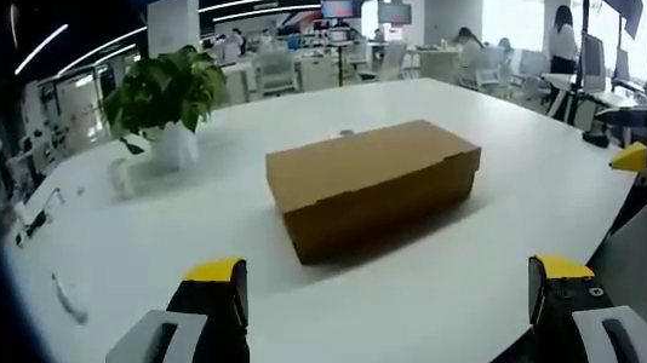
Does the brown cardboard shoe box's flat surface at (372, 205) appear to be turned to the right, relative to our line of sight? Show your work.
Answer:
Normal (right, down, forward): (0.31, 0.50, -0.81)
Result: Yes
